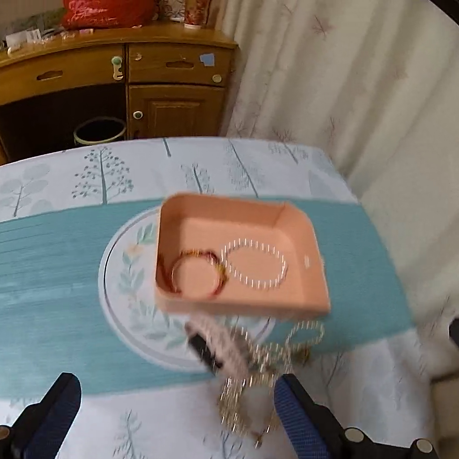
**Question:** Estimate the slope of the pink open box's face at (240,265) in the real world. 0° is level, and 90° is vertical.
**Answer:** 1°

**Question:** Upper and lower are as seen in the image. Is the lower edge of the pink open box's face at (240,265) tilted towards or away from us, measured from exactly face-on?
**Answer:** towards

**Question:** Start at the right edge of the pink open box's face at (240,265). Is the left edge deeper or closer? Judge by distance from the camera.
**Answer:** closer

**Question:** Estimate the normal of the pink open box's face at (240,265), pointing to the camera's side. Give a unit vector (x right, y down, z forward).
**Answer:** (0.25, -0.60, -0.76)

